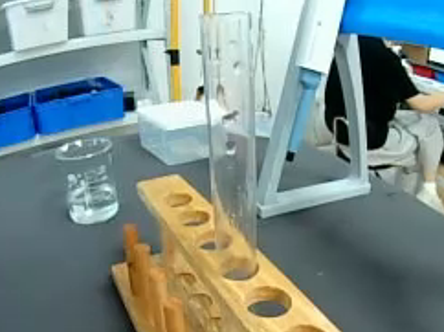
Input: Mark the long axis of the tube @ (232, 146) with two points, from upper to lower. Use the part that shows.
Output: (224, 14) and (238, 279)
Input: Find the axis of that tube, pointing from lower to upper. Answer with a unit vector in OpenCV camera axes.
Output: (-0.06, -0.92, -0.38)
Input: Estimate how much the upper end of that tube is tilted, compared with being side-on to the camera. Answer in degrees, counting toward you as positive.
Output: 22
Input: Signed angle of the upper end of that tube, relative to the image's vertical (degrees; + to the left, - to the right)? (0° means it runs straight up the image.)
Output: 3
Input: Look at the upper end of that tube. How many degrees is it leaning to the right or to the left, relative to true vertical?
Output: 2 deg left
